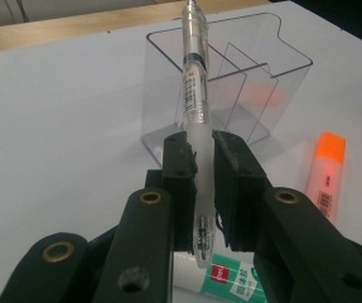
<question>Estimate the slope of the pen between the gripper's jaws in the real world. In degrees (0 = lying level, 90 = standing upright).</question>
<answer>12°</answer>
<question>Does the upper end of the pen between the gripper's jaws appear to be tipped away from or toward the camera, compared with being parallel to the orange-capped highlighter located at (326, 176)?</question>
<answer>toward</answer>
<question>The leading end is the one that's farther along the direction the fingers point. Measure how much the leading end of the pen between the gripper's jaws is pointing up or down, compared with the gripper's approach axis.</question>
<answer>44° up</answer>
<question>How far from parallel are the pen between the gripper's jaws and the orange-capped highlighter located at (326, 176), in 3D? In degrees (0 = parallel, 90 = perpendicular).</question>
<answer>29°</answer>
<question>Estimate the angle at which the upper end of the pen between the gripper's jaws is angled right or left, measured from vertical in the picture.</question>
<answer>3° left</answer>
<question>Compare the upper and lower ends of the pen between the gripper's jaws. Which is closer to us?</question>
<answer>lower</answer>
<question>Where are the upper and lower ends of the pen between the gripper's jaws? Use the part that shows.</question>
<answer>(192, 0) and (207, 267)</answer>
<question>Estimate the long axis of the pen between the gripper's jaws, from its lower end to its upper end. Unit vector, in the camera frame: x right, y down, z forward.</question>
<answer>(-0.02, -0.88, 0.47)</answer>
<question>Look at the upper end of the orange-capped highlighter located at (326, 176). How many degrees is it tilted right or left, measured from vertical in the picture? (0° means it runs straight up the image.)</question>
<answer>6° right</answer>
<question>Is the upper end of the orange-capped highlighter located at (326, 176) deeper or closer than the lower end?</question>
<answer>deeper</answer>
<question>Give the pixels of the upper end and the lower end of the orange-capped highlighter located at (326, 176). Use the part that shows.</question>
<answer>(331, 132) and (321, 221)</answer>
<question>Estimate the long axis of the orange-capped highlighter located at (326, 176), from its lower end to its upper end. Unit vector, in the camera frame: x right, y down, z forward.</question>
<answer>(0.40, -0.66, 0.63)</answer>
